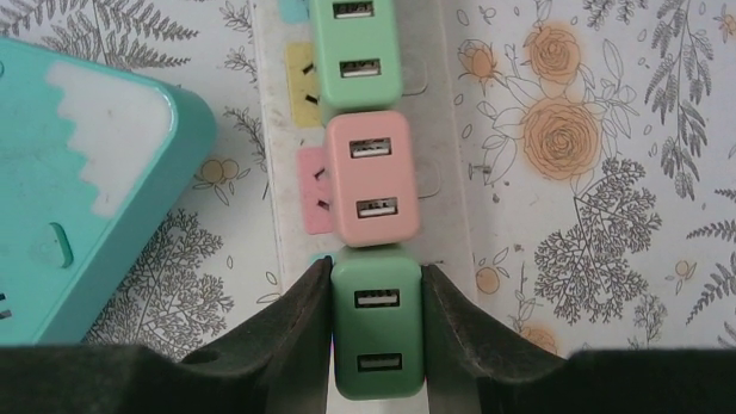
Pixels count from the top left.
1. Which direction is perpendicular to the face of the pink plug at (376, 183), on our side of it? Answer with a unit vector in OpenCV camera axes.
[0.07, 0.00, -1.00]
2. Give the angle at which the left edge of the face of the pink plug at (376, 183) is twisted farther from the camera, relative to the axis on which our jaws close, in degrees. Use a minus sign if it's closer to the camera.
-6
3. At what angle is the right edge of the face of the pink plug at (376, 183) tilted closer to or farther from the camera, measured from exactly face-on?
5° farther
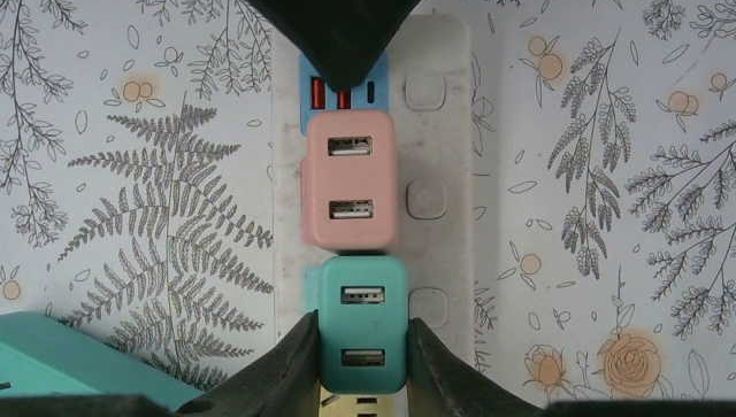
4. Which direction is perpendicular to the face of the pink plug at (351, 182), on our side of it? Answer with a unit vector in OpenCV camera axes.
[-0.02, -0.13, -0.99]
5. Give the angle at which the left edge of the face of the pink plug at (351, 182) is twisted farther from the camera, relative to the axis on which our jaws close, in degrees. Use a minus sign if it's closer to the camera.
1
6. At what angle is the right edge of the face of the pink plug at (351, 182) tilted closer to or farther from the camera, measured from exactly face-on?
3° closer
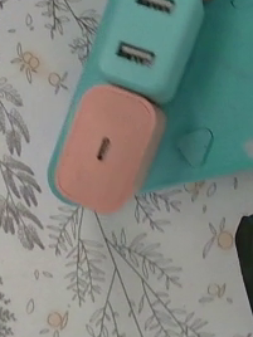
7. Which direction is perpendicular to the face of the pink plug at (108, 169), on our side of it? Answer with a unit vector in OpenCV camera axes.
[-0.08, 0.15, -0.99]
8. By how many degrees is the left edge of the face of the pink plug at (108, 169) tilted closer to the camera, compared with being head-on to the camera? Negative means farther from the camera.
-7
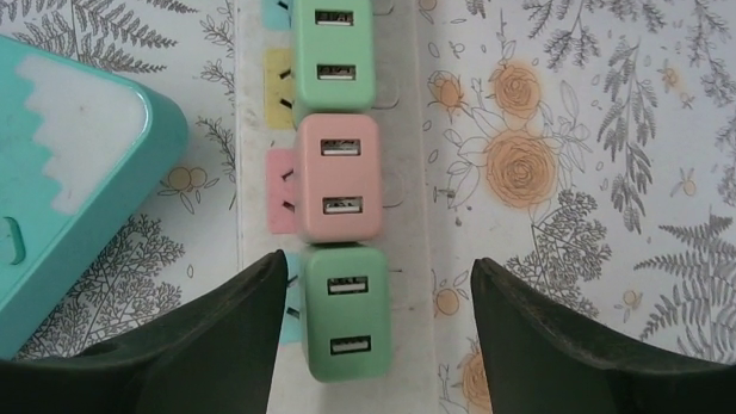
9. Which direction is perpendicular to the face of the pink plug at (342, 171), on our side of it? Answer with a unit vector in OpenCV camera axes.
[0.15, -0.06, -0.99]
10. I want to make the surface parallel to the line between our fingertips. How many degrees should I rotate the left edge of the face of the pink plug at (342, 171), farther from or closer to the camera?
Turn it 11° farther from the camera
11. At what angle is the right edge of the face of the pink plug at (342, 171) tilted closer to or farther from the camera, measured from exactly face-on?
6° farther
